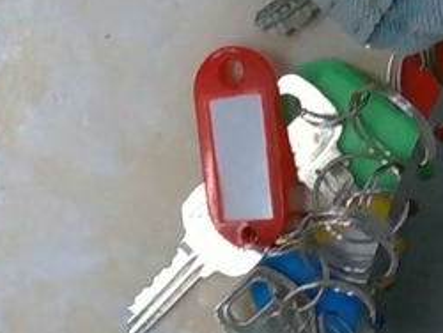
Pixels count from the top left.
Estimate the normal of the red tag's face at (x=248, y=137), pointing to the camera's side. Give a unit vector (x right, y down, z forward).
[-0.44, 0.00, -0.90]
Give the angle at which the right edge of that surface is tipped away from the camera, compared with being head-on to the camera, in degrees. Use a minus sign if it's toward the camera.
-24
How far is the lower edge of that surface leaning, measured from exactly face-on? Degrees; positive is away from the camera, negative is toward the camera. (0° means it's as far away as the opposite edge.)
-2
